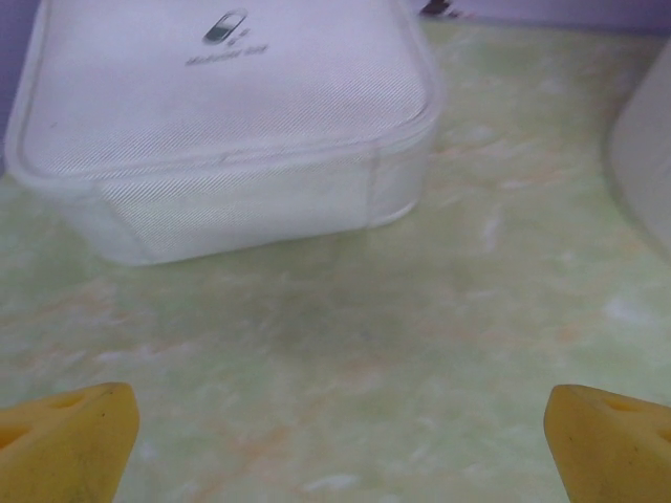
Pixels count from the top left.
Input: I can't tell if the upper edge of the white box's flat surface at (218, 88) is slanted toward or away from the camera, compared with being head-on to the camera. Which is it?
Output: Away
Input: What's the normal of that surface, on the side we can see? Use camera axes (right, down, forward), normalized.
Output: x=0.00, y=-0.46, z=-0.89
